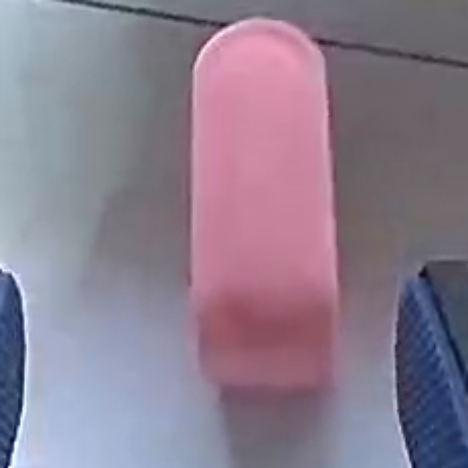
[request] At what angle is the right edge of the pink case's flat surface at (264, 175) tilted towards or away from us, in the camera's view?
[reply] towards by 4°
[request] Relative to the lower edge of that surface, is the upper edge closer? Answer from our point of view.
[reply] no
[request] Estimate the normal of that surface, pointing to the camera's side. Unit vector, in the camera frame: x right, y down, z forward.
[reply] [-0.08, -0.40, -0.91]
